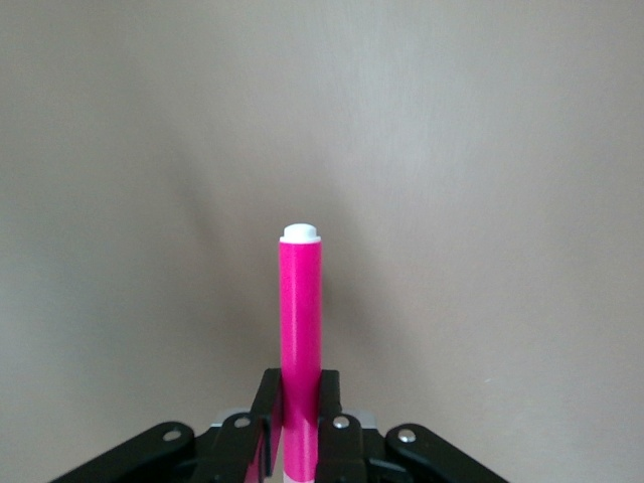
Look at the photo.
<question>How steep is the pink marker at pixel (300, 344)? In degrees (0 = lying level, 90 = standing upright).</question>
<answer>3°</answer>
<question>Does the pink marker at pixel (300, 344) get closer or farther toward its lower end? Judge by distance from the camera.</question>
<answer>farther</answer>
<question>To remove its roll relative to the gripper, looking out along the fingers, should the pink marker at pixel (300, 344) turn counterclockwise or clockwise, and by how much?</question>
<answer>turn it 1° counterclockwise</answer>
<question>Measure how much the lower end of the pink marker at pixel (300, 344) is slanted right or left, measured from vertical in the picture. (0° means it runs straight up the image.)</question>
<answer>0°</answer>
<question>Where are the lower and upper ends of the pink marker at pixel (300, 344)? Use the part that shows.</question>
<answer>(301, 482) and (299, 223)</answer>
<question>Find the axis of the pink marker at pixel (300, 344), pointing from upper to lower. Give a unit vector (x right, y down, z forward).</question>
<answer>(0.00, 0.99, 0.12)</answer>
